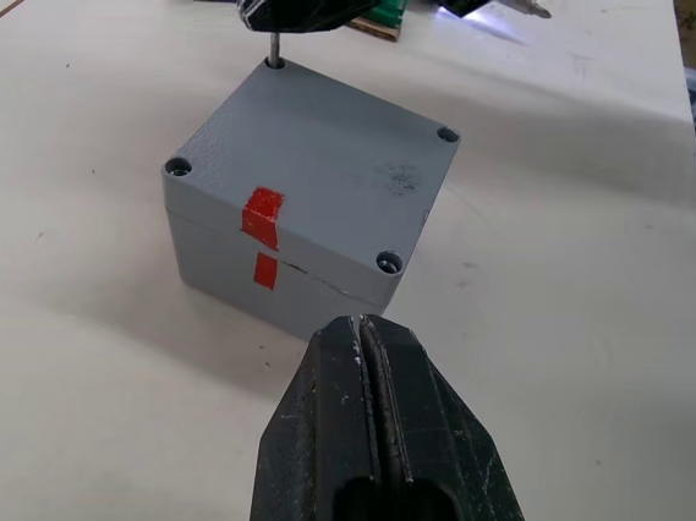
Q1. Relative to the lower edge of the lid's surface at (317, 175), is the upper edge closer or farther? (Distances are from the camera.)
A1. Farther

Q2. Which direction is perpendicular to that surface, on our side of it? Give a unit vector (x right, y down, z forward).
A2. [0.22, -0.58, -0.78]

